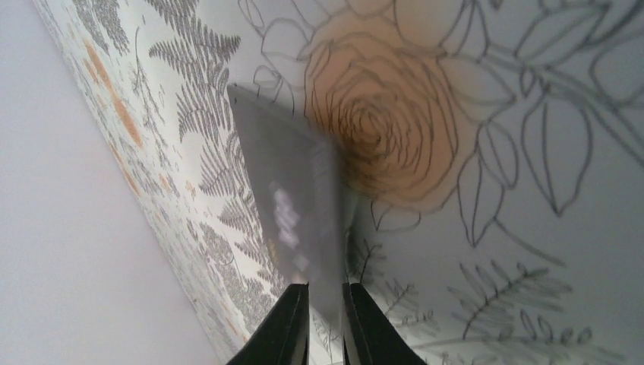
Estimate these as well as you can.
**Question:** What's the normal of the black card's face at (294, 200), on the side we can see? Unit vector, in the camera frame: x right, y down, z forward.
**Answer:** x=-0.72, y=0.43, z=-0.54

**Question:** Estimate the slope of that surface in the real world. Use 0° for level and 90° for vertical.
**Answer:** 2 degrees

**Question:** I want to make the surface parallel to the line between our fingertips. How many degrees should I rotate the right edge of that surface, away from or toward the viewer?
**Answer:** Turn it 45 degrees away from the viewer

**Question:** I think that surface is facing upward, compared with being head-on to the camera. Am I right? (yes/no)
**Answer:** No

